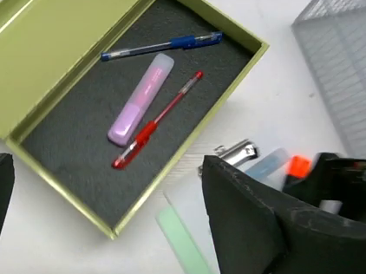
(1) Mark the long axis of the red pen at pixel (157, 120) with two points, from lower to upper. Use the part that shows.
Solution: (115, 169) and (201, 71)
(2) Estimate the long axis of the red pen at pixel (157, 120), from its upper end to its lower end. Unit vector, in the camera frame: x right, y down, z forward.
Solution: [-0.60, 0.73, -0.33]
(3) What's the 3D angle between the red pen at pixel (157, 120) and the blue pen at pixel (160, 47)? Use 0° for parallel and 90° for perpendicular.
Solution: 40°
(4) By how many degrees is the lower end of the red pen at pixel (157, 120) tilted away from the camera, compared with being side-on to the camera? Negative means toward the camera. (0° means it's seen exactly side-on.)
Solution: -20
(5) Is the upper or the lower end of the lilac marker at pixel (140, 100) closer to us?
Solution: the lower end
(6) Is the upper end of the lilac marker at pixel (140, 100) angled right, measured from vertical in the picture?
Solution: yes
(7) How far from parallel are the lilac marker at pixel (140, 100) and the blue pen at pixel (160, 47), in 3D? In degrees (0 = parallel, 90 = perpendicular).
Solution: 51°
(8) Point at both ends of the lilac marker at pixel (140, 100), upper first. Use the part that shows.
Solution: (167, 55) and (114, 143)
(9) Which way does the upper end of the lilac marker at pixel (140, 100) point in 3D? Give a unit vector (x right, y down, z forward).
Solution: [0.43, -0.82, 0.37]
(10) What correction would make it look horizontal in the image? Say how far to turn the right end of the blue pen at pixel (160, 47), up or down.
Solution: turn it 9° down
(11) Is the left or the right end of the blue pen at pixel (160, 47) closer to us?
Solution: the left end
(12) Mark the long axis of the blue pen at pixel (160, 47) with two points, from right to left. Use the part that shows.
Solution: (222, 37) and (100, 57)
